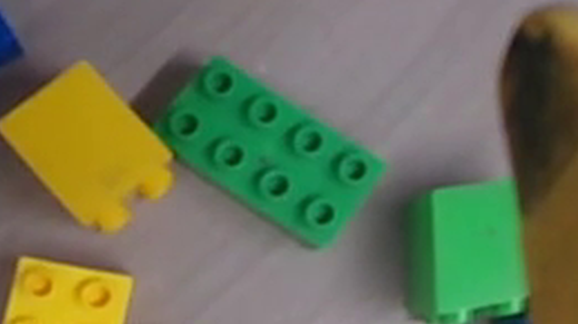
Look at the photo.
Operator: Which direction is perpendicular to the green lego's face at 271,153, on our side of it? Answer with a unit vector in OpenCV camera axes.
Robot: x=0.12, y=-0.16, z=-0.98
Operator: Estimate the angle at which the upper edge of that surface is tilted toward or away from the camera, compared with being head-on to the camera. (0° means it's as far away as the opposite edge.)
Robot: away from the camera by 10 degrees
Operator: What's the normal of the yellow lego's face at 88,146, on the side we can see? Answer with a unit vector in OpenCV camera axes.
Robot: x=0.12, y=-0.12, z=-0.98
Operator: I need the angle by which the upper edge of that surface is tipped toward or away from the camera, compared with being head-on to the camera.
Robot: away from the camera by 8 degrees
